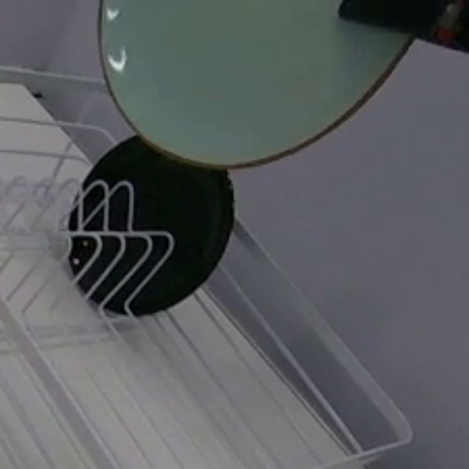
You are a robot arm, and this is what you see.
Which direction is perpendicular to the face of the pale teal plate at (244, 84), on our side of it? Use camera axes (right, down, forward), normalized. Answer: (-0.42, -0.12, -0.90)
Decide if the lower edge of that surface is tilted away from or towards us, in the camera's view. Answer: towards us
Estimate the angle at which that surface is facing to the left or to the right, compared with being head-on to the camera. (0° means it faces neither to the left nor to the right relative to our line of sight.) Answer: 26 degrees to the left
